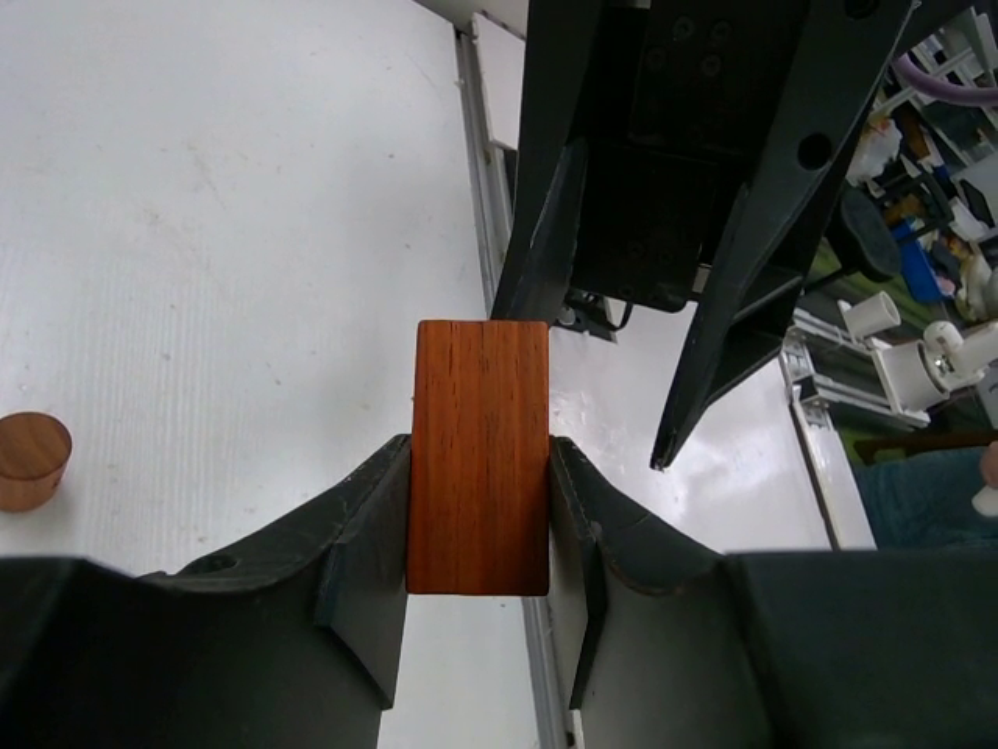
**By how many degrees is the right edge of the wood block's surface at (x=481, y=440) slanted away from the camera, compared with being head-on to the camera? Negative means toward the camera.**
-4

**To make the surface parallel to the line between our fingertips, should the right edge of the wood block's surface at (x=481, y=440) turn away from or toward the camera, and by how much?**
Turn it away from the camera by 1 deg.

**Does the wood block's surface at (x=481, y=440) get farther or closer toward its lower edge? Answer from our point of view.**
Closer.

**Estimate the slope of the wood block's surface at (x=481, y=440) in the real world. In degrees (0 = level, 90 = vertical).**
41 deg.

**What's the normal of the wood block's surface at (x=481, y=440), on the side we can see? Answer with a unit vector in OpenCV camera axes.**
[-0.04, -0.32, -0.95]

